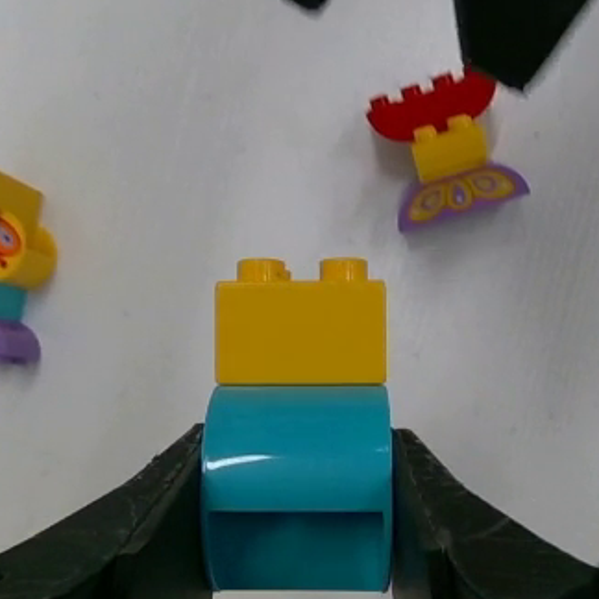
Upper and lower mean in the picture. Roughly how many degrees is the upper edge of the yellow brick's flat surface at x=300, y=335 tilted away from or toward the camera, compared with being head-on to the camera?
away from the camera by 2 deg

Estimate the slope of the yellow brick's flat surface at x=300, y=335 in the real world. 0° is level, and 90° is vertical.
12 deg

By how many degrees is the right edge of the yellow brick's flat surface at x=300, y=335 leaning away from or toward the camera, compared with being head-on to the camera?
toward the camera by 2 deg

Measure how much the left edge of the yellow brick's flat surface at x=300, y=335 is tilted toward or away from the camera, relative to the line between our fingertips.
toward the camera by 1 deg

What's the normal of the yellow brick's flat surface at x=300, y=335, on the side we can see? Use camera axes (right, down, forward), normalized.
x=-0.03, y=-0.09, z=-1.00

